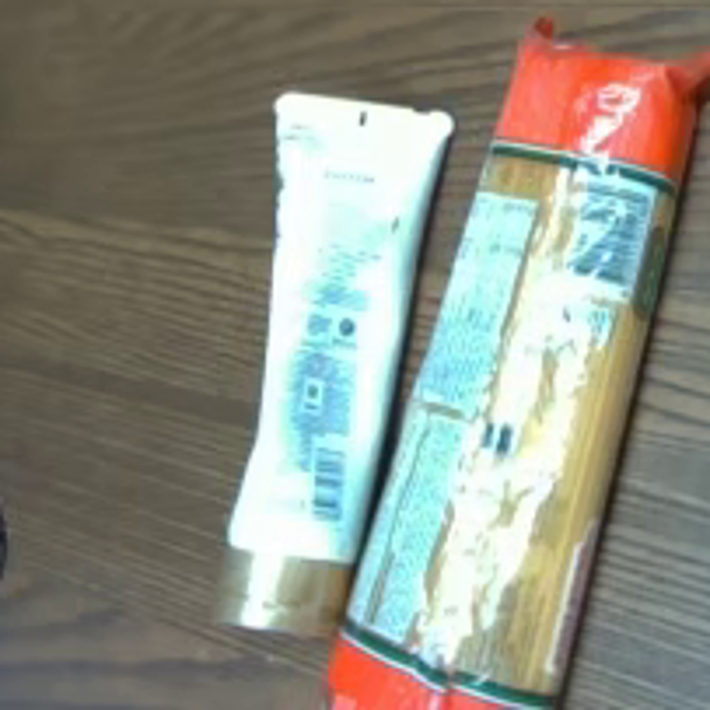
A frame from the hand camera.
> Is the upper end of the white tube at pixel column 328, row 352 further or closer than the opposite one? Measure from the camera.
Further
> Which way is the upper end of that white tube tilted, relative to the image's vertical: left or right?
Right
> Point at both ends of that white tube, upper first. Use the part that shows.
column 365, row 102 and column 287, row 631
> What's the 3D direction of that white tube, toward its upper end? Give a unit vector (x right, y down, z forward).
x=0.12, y=-0.98, z=0.18
